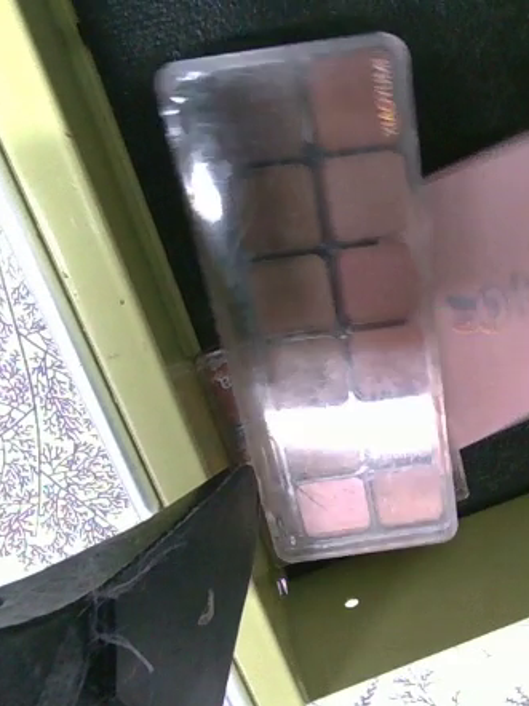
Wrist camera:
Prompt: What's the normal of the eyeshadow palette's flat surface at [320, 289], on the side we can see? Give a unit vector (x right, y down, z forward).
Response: x=-0.07, y=0.30, z=-0.95

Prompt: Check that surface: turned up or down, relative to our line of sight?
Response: down

